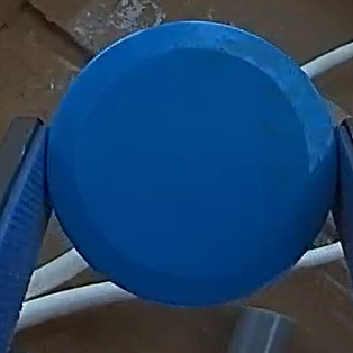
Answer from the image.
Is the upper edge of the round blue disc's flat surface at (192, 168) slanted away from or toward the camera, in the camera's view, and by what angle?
4 deg toward the camera
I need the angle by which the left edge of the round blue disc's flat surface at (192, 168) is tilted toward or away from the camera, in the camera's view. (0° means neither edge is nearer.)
1 deg away from the camera
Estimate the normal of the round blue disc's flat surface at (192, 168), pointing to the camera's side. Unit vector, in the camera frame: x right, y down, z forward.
(-0.05, 0.08, -1.00)
